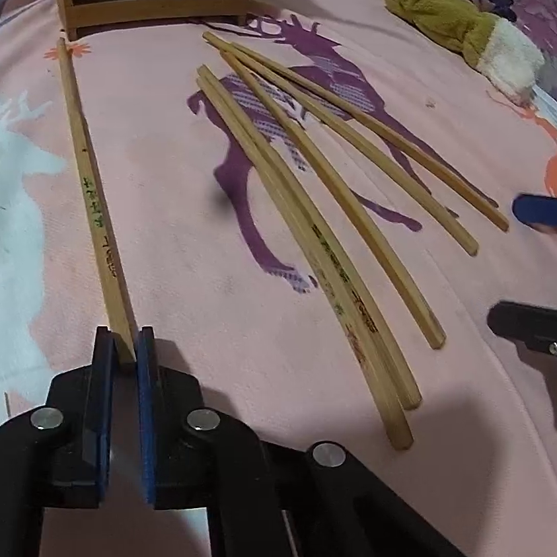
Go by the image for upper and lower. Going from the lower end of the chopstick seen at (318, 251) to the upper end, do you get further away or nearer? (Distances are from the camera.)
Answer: further away
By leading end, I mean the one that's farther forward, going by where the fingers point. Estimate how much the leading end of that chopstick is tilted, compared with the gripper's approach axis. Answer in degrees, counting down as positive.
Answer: -39
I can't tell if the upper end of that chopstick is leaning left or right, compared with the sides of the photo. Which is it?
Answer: left
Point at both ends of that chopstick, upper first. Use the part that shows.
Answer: (201, 66) and (404, 449)
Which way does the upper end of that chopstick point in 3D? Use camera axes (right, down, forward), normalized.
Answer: x=-0.40, y=-0.84, z=0.36
